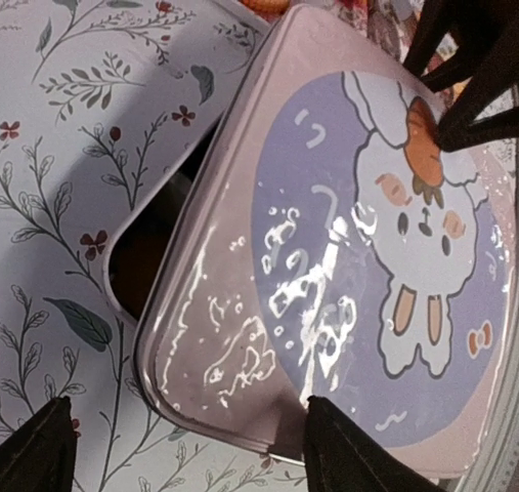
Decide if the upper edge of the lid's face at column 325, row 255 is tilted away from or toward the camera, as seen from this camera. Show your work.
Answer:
Normal (right, down, forward): x=0.44, y=-0.16, z=-0.88
Result: away
